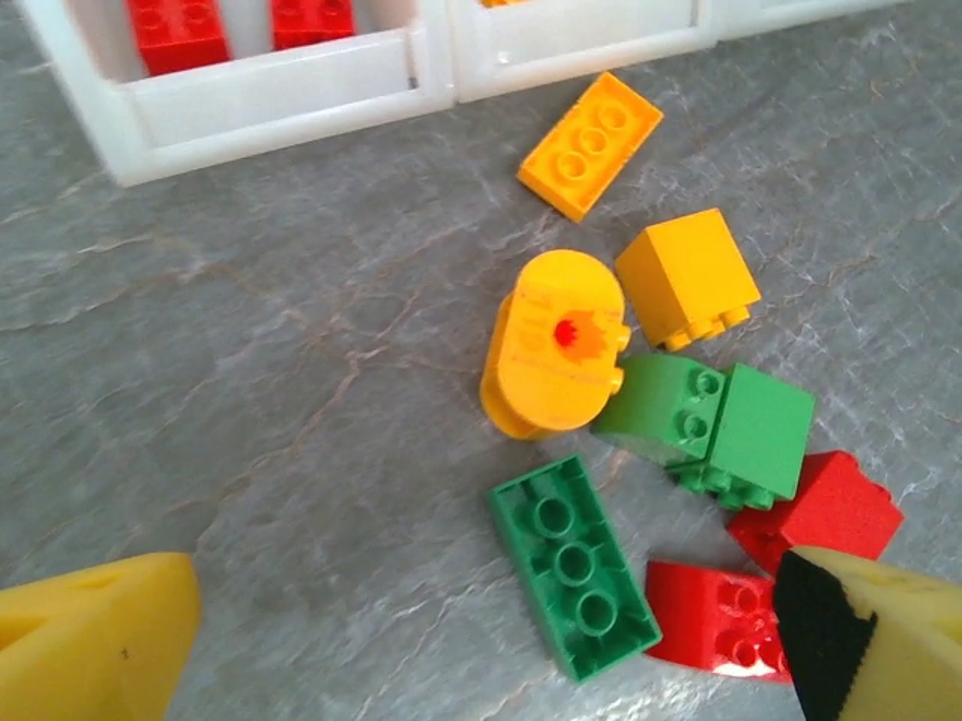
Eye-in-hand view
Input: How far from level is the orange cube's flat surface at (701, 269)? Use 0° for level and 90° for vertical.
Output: 0°
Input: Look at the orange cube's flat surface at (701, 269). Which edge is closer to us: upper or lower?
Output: lower
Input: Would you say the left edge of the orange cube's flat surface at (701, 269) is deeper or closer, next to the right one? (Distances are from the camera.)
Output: closer
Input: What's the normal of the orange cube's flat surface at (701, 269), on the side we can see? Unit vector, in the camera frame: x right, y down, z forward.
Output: x=0.17, y=-0.26, z=-0.95
